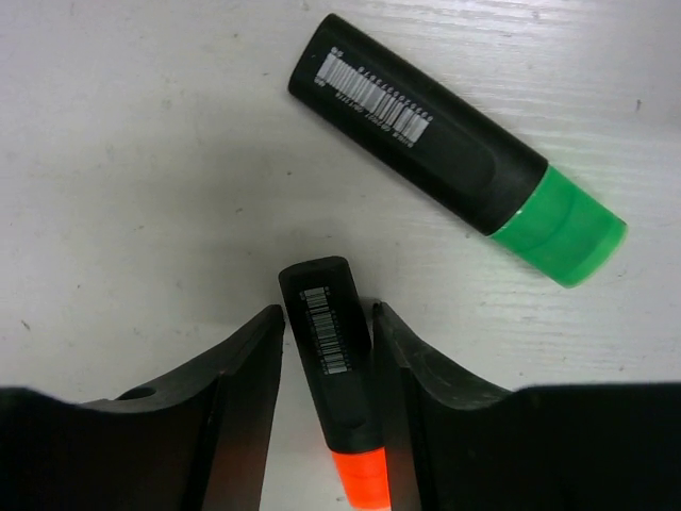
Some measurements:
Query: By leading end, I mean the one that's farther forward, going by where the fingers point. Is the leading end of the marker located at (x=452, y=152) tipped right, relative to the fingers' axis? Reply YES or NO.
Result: NO
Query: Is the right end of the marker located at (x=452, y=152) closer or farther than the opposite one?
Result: farther
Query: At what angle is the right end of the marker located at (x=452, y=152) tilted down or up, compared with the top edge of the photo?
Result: down by 35 degrees
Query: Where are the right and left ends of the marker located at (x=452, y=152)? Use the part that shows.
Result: (x=605, y=260) and (x=305, y=50)
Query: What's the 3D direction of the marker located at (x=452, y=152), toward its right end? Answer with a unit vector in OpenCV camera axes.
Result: x=0.84, y=0.54, z=0.08
